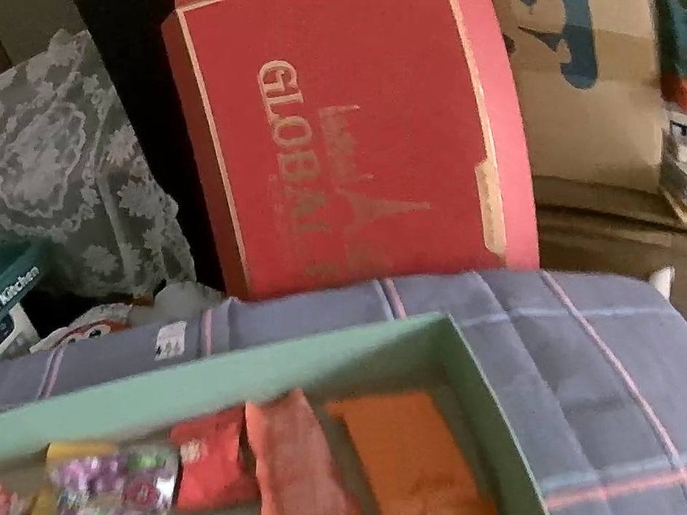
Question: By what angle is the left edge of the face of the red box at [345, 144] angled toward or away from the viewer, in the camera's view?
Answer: Away by 5°

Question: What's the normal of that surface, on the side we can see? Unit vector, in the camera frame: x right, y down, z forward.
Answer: x=-0.10, y=0.18, z=-0.98

